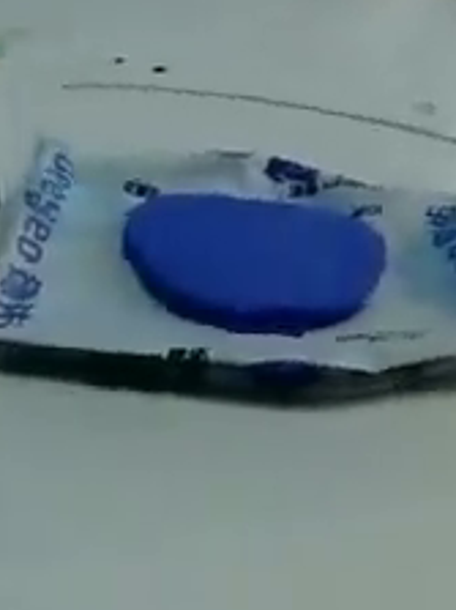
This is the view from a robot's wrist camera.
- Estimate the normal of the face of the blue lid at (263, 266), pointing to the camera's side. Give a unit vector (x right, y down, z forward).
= x=0.12, y=-0.72, z=-0.68
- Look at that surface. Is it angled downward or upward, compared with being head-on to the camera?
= upward
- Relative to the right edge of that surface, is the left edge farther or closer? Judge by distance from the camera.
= closer
